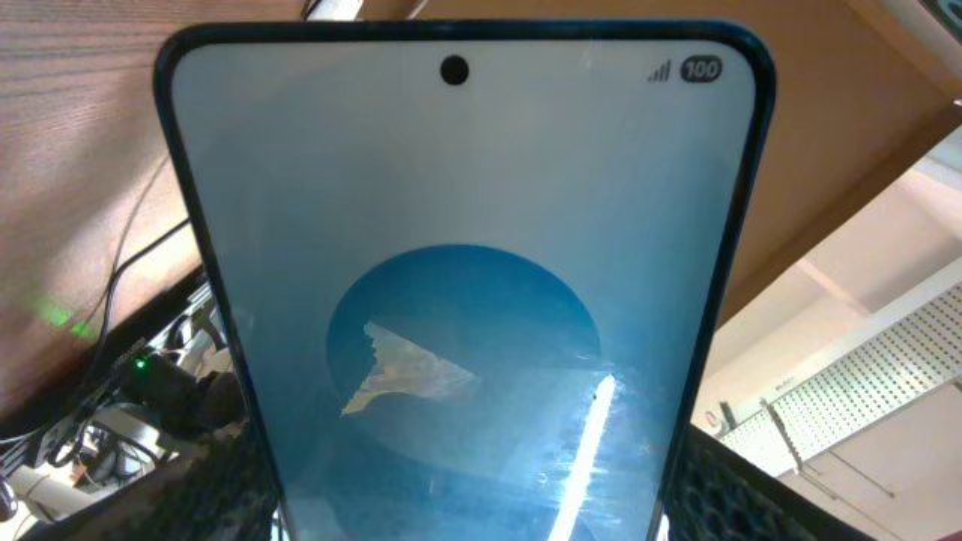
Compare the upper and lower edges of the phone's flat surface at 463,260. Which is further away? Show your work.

Normal (right, down, forward): [-0.03, 0.43, -0.90]
Result: lower

